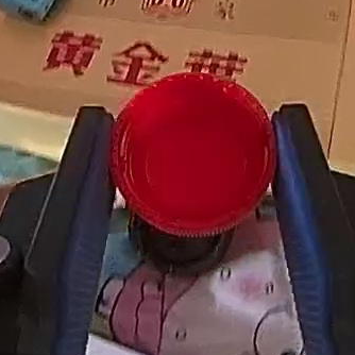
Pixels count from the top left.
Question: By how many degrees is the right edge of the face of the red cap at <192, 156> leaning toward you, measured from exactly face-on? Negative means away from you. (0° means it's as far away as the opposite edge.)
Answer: 7

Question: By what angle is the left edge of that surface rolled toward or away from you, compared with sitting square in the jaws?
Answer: Away by 7 degrees

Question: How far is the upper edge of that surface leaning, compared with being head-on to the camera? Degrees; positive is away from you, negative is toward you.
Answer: 6

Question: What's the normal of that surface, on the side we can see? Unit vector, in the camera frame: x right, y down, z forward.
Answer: x=-0.14, y=-0.06, z=-0.99

